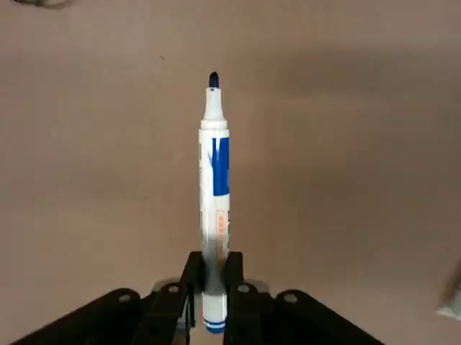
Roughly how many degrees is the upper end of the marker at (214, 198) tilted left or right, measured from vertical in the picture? 0°
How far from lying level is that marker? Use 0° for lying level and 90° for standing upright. 13°
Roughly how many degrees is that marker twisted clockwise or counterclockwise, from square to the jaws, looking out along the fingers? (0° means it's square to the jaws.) clockwise by 1°
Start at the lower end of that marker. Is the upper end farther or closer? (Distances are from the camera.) closer
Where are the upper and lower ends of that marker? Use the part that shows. (214, 72) and (214, 333)
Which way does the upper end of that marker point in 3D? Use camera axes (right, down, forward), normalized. x=0.01, y=-0.99, z=-0.16
